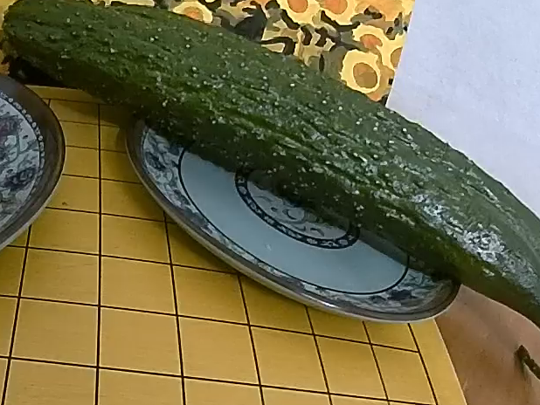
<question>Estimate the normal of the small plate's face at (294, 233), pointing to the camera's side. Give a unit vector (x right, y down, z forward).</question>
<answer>[0.35, -0.80, -0.49]</answer>
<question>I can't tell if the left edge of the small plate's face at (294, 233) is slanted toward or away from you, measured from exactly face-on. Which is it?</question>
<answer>toward</answer>
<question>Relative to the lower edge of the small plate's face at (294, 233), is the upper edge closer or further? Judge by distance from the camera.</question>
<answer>further</answer>
